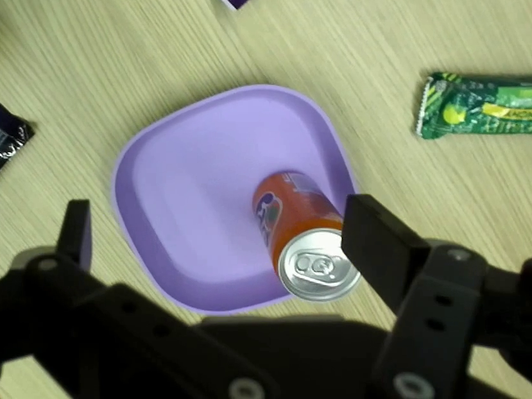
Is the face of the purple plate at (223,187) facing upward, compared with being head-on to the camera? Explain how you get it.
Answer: Normal (right, down, forward): x=0.14, y=0.39, z=-0.91
Result: no
